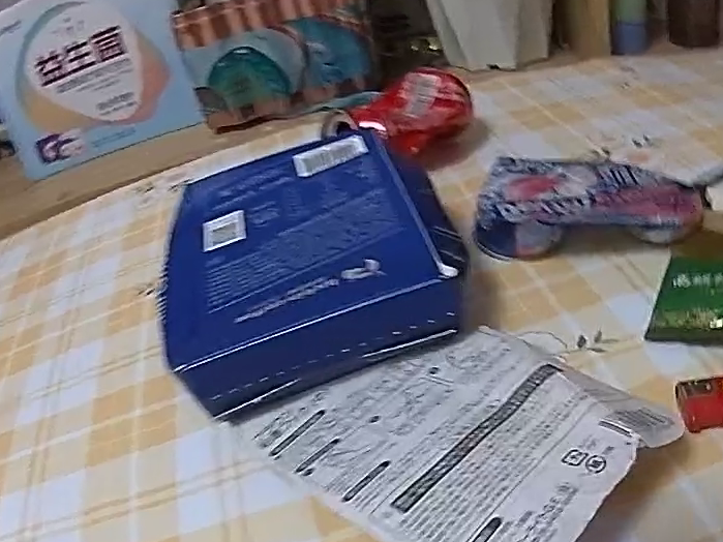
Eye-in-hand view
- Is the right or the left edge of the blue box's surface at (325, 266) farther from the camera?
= The left edge
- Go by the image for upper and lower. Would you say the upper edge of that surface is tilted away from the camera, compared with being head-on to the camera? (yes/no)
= Yes
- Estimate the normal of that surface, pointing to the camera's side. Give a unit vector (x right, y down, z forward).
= x=-0.32, y=-0.73, z=-0.61
